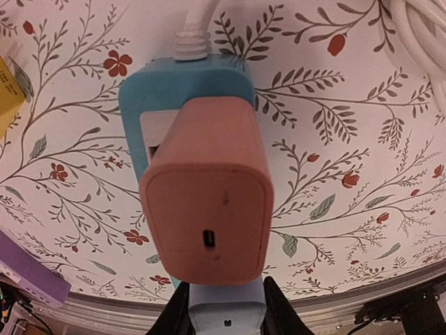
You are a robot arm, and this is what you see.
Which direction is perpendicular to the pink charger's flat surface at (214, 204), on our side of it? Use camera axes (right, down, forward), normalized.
[-0.05, 0.49, -0.87]
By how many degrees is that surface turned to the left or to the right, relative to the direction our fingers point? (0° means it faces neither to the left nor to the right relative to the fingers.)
3° to the left
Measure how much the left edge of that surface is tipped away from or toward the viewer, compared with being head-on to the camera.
6° away from the viewer
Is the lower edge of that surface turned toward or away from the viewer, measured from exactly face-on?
away from the viewer
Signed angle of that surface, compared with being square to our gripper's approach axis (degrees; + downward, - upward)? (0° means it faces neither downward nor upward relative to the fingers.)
4
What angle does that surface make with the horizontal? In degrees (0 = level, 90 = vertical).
4°
